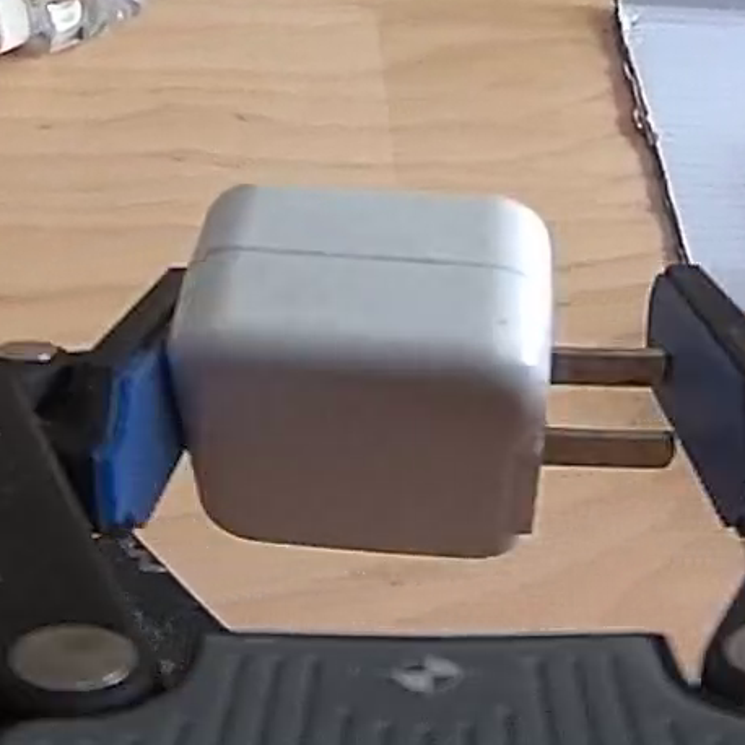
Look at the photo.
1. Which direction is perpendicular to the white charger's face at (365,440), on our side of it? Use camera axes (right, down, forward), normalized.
x=-0.11, y=0.72, z=-0.69
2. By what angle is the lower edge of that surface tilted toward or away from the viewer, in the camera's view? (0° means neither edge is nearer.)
49 degrees away from the viewer
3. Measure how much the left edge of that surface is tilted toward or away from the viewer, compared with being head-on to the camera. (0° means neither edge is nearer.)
10 degrees away from the viewer
